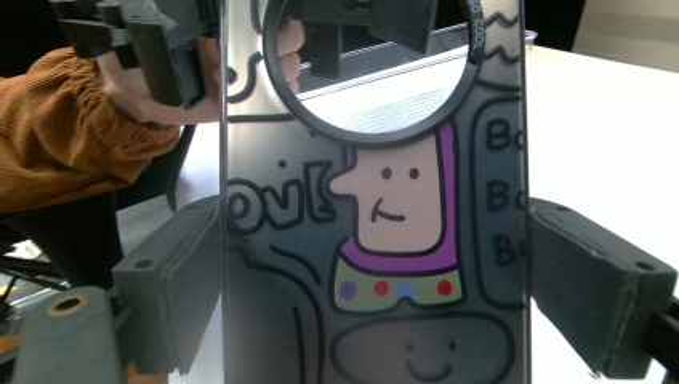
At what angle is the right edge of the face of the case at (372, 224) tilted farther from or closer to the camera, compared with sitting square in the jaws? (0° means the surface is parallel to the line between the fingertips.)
Closer by 3 deg.
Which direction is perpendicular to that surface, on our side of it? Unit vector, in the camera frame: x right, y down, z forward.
[-0.04, 0.02, -1.00]
